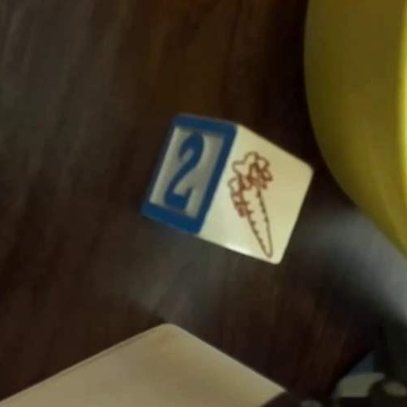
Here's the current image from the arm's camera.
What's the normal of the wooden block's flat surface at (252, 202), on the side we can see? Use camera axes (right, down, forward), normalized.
(0.56, 0.19, -0.81)
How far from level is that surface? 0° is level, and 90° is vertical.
1 degree.
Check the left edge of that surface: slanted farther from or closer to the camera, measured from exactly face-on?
Closer.
